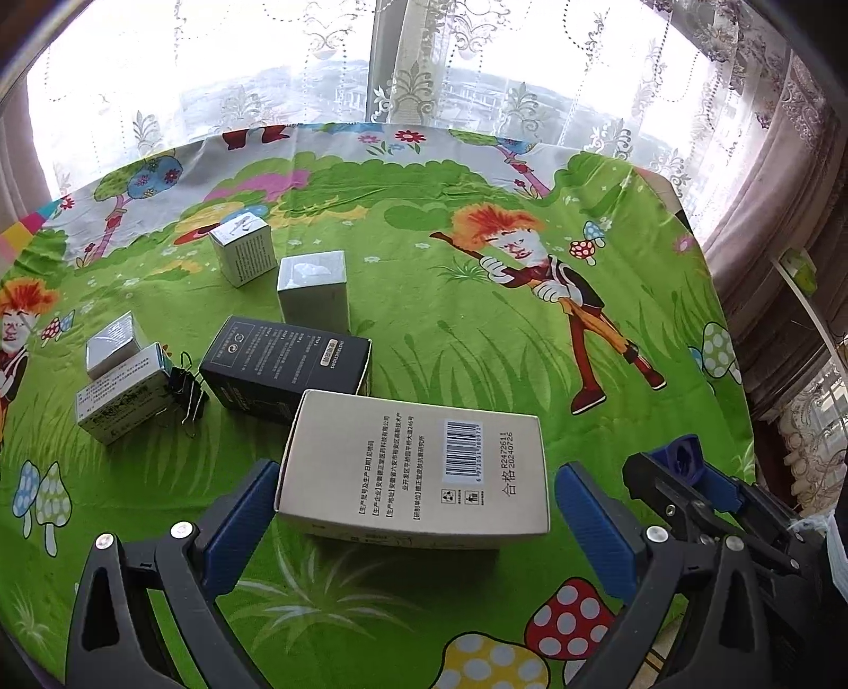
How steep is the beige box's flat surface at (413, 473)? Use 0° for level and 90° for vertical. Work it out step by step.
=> Normal (right, down, forward): (0.13, -0.61, -0.78)
Up: (0.13, -0.64, -0.76)
Result: 2°.
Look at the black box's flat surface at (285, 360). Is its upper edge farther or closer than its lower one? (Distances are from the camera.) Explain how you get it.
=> Normal (right, down, forward): (0.12, -0.62, -0.78)
Result: Farther.
